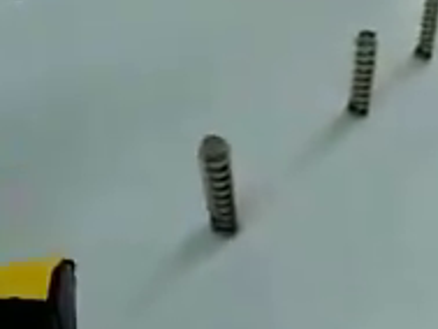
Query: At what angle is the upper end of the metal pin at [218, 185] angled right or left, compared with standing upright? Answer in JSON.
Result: {"direction": "right", "degrees": 1}
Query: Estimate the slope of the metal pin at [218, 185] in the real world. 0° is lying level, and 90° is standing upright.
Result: 88 deg
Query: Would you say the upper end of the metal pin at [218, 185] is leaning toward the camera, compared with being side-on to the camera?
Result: yes
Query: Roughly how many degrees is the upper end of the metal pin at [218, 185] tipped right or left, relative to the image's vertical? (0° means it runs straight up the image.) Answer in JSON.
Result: {"direction": "left", "degrees": 8}
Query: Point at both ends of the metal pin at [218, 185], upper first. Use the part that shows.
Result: [212, 135] and [225, 235]
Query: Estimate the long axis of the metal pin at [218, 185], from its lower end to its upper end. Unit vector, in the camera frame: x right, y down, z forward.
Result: [-0.08, -0.73, -0.68]
